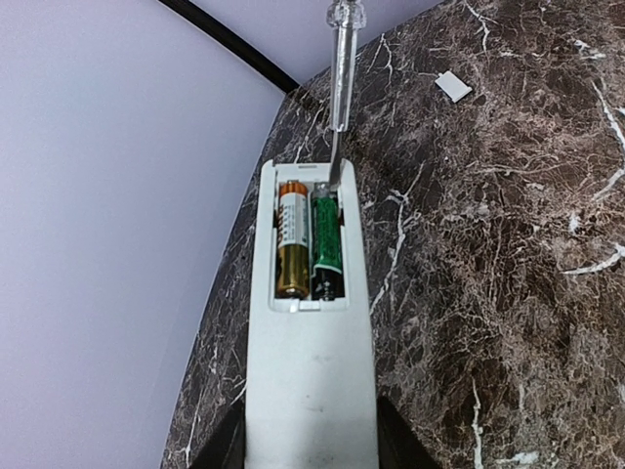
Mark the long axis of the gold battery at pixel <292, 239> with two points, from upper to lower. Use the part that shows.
<292, 181> and <292, 298>
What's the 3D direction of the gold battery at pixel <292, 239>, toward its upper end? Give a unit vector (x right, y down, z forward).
(-0.03, -0.84, 0.55)
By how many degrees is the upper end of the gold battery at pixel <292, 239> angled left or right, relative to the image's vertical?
0°.
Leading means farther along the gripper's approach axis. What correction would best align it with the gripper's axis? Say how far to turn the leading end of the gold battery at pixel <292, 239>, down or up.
Turn it 33° down.
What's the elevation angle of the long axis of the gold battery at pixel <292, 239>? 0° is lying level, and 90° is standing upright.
4°.
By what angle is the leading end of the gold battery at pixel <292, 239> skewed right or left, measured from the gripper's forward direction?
1° left.
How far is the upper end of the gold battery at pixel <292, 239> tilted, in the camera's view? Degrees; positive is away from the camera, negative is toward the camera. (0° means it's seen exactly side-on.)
34
